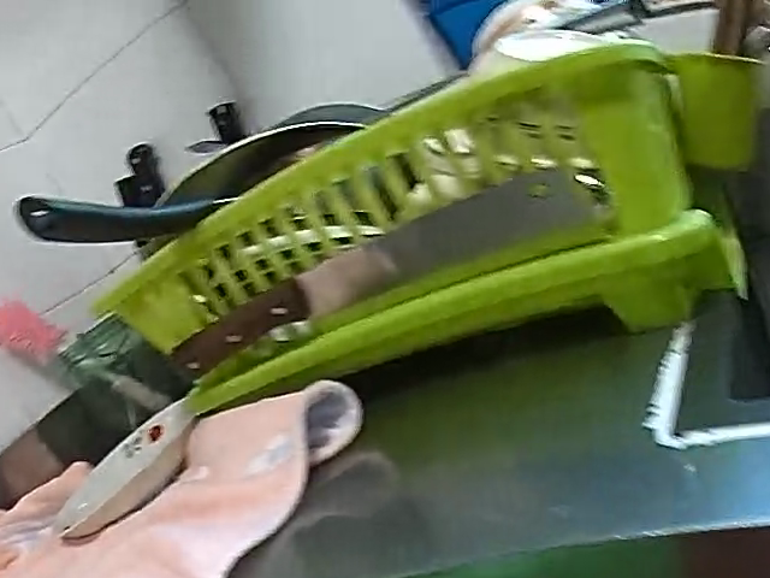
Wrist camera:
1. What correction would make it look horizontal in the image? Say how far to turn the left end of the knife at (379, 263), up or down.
Turn it up by 23 deg
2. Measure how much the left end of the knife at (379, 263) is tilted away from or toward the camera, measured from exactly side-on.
Away from the camera by 27 deg
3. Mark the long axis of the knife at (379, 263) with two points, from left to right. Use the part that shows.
(177, 367) and (594, 191)
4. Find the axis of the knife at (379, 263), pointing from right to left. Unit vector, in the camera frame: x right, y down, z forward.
(-0.83, 0.36, 0.42)
